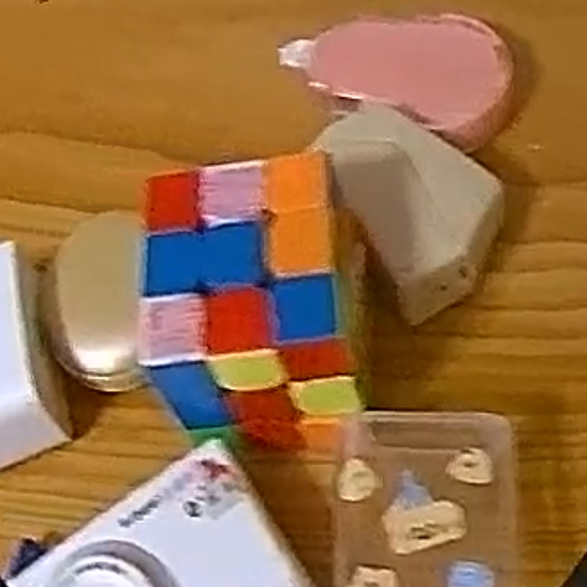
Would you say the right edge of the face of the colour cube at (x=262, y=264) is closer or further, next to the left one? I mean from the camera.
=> closer
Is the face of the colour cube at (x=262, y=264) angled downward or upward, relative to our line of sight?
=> up
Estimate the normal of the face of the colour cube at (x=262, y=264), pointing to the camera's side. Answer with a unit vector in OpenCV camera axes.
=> (-0.21, -0.51, -0.84)
